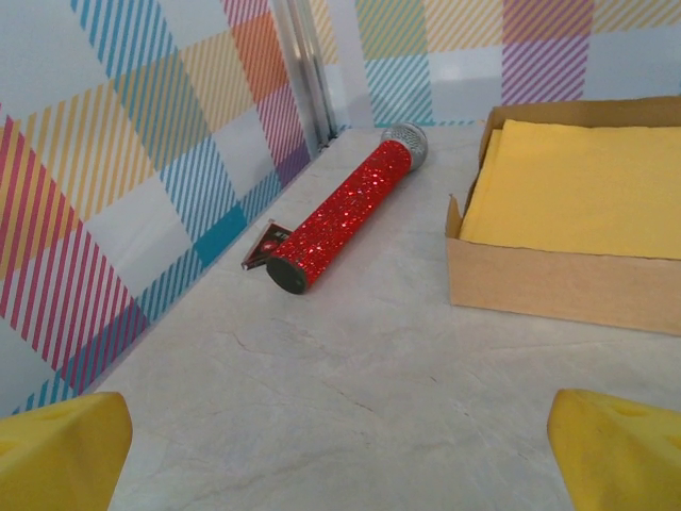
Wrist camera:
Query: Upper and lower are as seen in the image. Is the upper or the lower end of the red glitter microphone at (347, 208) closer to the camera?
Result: the lower end
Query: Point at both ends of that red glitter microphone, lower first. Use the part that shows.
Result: (277, 284) and (420, 128)
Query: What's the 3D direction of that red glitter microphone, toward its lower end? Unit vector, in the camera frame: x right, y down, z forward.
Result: x=-0.52, y=0.62, z=-0.58
